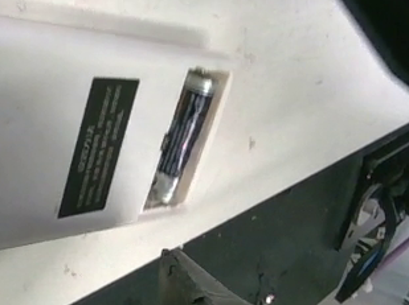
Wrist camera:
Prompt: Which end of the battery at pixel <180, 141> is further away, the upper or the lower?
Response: the lower end

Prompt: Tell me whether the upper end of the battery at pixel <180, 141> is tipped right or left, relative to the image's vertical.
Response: right

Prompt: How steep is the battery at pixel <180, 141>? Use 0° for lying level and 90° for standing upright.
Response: 2 degrees

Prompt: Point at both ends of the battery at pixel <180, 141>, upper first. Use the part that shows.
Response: <204, 72> and <155, 207>

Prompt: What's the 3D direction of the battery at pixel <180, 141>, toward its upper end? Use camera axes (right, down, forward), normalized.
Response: x=0.34, y=-0.91, z=-0.26

